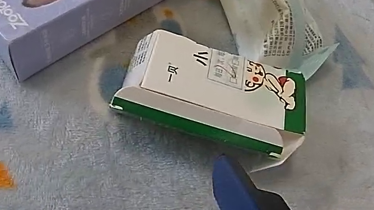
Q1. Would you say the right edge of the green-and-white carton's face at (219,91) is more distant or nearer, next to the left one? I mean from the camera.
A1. more distant

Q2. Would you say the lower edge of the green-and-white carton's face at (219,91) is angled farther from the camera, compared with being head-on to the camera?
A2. no

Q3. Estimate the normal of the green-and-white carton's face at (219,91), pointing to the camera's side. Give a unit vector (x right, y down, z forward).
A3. (0.23, -0.50, -0.84)

